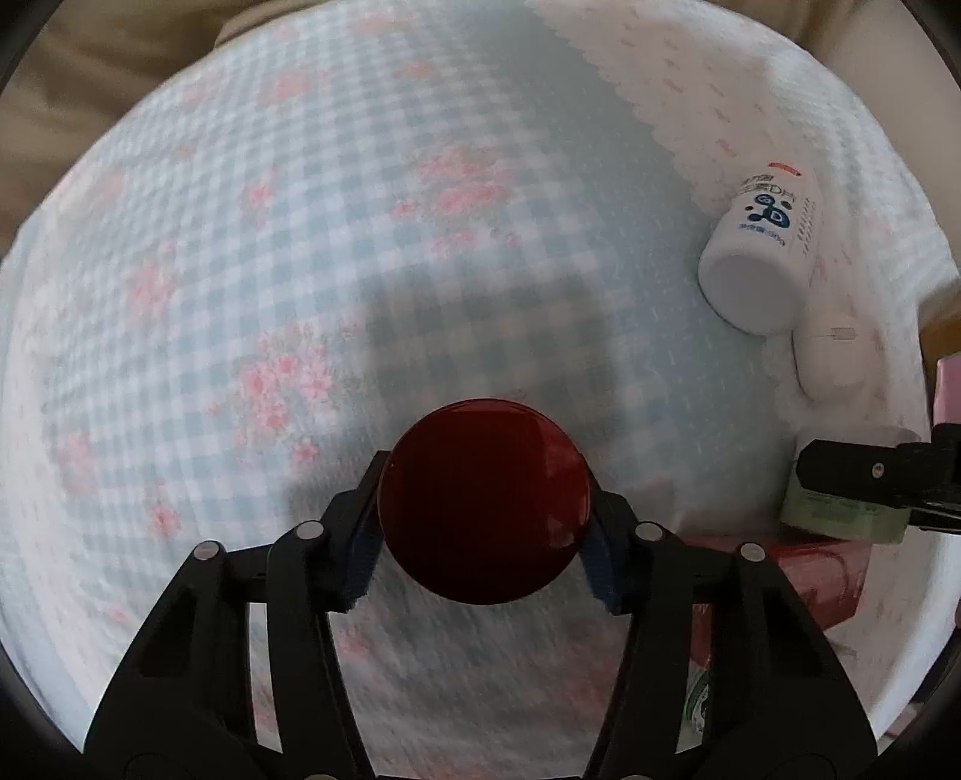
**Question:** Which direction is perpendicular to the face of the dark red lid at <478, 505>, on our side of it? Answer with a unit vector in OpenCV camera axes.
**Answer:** (0.00, -0.14, -0.99)

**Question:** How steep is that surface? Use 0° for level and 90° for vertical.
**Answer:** 3°.

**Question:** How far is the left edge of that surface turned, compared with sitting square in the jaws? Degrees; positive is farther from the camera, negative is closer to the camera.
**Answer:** 1

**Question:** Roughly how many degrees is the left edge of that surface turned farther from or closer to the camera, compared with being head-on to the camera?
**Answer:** 1° farther from the camera.

